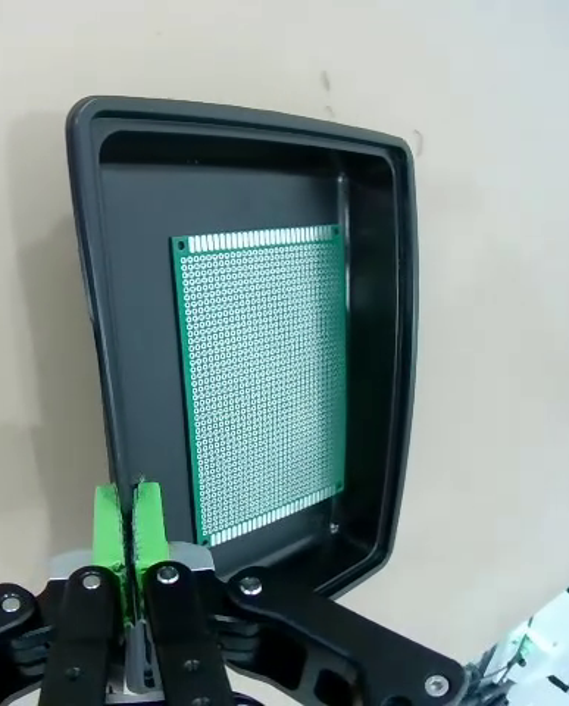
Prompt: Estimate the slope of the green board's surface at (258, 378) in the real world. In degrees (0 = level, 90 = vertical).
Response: 6 degrees

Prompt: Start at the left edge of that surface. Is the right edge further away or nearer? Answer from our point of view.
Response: further away

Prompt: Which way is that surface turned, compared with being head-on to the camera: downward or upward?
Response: down

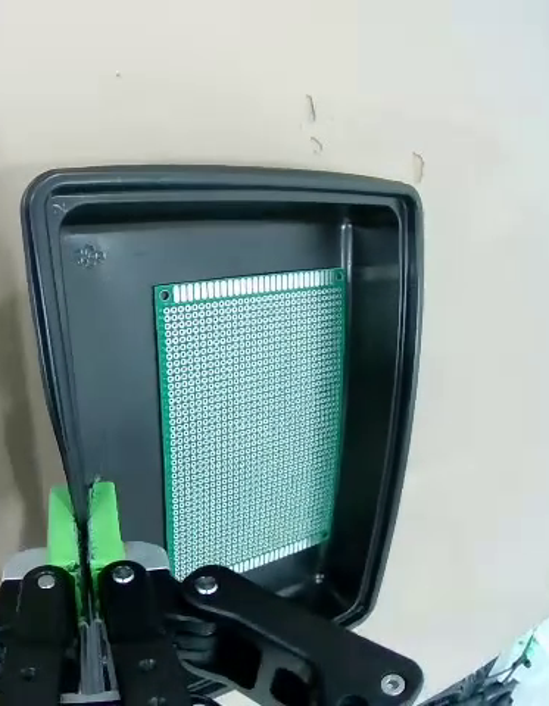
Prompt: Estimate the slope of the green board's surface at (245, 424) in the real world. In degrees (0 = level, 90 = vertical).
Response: 4 degrees

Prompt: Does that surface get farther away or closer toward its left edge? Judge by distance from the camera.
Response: closer

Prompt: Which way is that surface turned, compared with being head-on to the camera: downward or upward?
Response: down

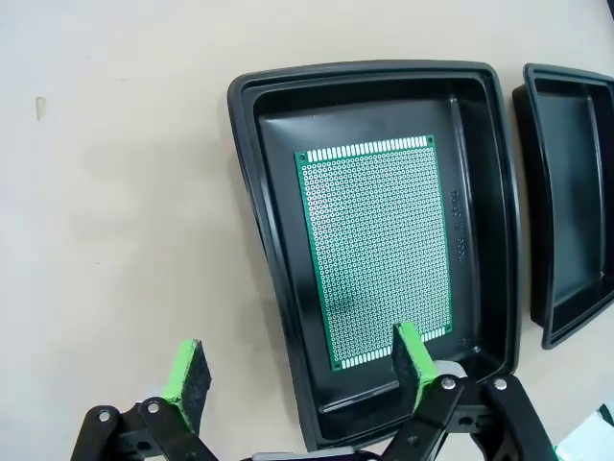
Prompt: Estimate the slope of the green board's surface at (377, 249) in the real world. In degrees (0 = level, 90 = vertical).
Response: 0 degrees

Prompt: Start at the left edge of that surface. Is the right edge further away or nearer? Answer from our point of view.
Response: further away

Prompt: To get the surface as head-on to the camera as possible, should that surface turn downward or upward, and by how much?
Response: turn it up by 10 degrees

